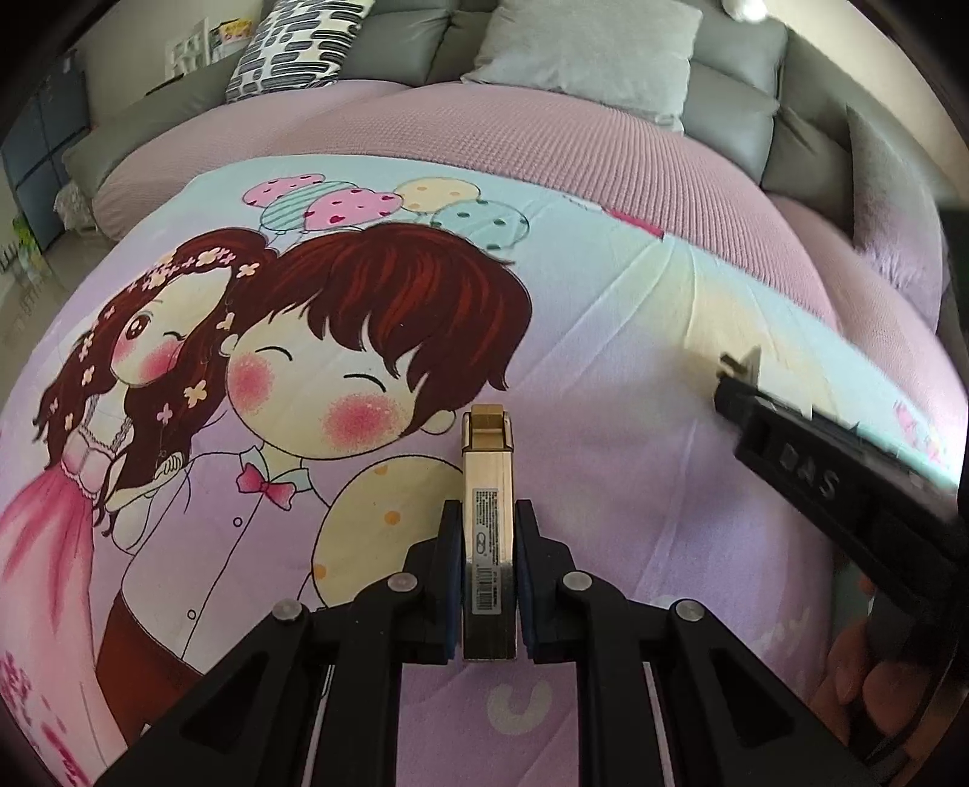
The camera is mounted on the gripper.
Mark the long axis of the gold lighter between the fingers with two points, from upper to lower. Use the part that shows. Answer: (487, 405) and (491, 660)
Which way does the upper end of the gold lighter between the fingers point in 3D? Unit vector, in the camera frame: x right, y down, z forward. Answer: (-0.01, -0.87, 0.50)
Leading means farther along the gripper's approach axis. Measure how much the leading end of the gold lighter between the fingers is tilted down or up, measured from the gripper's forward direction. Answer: Up by 48°.
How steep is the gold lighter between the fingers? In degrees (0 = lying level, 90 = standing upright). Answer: 1°.
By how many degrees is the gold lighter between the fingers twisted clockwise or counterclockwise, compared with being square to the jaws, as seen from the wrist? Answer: Counterclockwise by 1°.
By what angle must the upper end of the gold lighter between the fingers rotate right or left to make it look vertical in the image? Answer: Turn it right by 1°.
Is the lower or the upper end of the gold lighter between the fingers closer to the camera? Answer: Lower.
